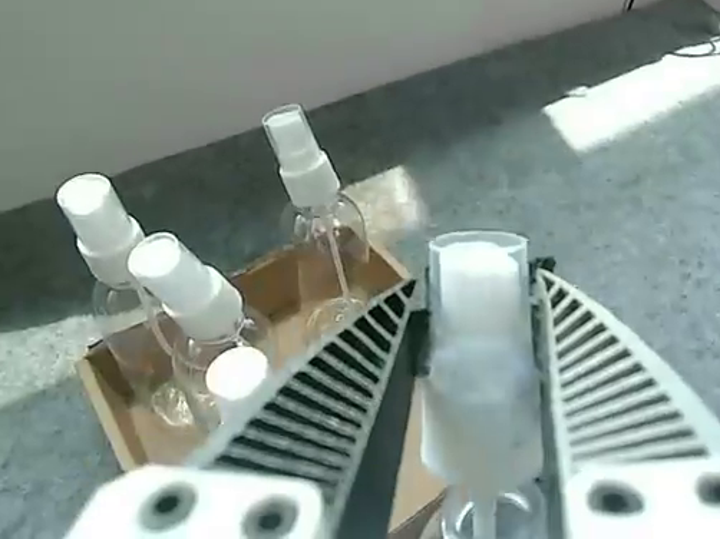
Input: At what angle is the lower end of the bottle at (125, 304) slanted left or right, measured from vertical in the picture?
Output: Right by 18°.
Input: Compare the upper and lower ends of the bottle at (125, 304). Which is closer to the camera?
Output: The upper end.
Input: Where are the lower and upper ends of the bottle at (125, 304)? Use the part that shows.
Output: (167, 434) and (83, 174)
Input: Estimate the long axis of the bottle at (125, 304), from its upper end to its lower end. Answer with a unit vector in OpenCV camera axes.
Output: x=-0.03, y=0.65, z=0.76
